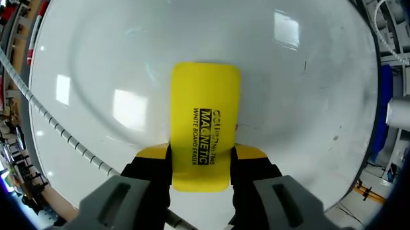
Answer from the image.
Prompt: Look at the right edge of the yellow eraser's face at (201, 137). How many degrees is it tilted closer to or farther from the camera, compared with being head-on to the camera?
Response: Farther by 5 degrees

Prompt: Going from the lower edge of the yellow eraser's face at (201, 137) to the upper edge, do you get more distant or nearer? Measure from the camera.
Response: Nearer

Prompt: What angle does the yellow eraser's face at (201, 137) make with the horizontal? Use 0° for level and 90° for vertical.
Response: 2 degrees

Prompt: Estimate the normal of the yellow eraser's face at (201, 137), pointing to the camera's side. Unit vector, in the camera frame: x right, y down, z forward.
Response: x=0.10, y=0.21, z=-0.97

